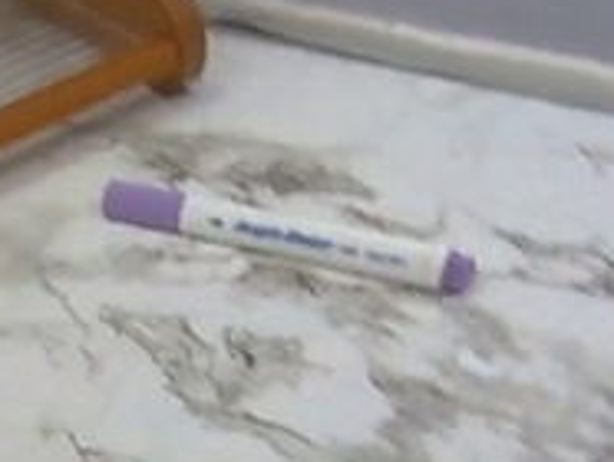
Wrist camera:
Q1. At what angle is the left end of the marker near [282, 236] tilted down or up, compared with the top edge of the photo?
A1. up by 12°

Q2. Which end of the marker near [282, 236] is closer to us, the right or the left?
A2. the right end

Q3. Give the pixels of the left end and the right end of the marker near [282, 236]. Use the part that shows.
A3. [104, 197] and [475, 278]

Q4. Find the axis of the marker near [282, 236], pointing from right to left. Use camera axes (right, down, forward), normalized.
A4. (-0.92, -0.24, 0.32)

